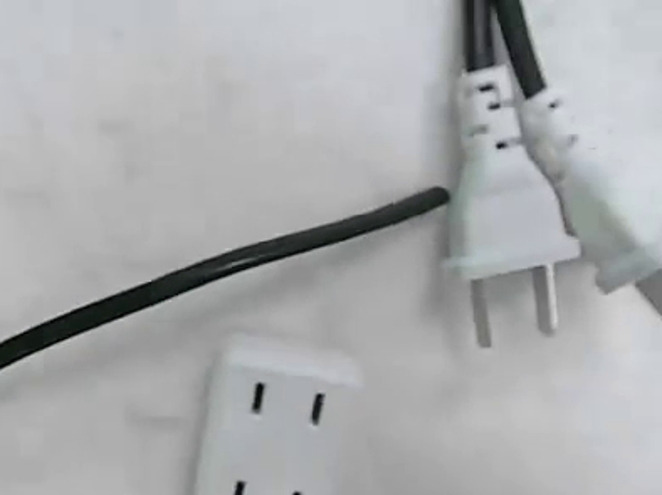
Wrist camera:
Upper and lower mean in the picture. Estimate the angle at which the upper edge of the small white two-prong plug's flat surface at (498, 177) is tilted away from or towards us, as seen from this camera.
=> 8° towards
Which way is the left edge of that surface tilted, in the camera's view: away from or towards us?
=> towards
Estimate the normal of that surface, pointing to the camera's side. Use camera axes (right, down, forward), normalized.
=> x=0.23, y=0.19, z=-0.95
